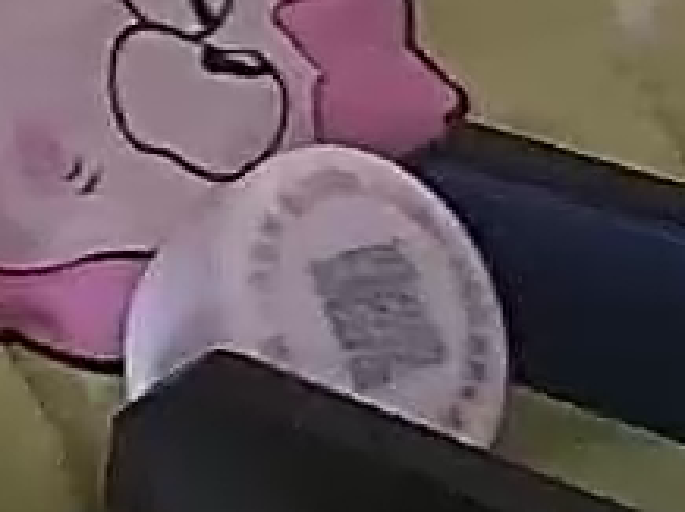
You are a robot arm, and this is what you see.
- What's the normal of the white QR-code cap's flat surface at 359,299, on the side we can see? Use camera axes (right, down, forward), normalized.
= [0.57, -0.38, -0.73]
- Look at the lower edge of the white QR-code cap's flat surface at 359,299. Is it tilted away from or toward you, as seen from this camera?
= Toward
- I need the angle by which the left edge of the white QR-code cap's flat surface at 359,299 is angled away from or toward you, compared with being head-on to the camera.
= 38 degrees toward
